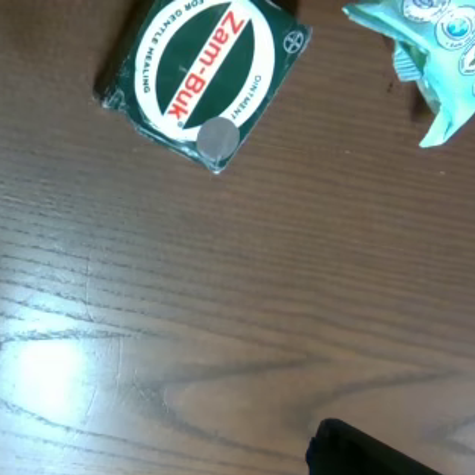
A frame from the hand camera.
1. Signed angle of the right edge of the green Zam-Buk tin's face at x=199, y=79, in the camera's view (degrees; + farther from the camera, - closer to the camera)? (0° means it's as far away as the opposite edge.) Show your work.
Normal (right, down, forward): x=0.29, y=0.41, z=-0.87
Result: 13
